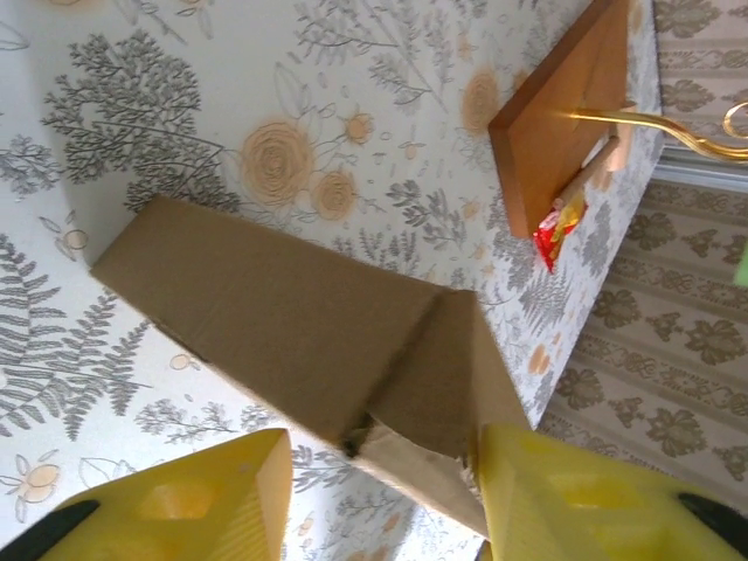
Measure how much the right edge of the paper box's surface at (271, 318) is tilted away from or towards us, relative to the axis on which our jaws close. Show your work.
Normal (right, down, forward): x=-0.42, y=-0.52, z=-0.74
Line between the fingertips: x=1.00, y=-0.02, z=-0.02
Result: towards by 23°
